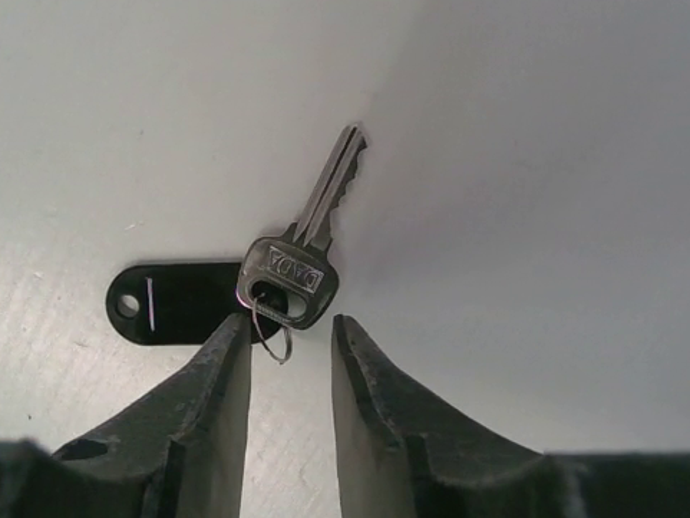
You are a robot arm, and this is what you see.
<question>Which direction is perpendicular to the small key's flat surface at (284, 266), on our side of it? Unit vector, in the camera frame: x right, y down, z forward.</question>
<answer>[-0.11, 0.08, -0.99]</answer>
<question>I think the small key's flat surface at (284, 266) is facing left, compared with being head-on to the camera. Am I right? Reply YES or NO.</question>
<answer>YES</answer>
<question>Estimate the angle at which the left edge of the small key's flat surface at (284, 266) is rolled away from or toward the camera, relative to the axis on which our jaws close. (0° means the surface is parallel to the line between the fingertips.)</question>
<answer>11° away</answer>
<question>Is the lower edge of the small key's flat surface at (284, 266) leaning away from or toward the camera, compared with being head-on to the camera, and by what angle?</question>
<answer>5° away</answer>
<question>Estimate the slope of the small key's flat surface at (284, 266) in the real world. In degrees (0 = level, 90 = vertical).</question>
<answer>10°</answer>
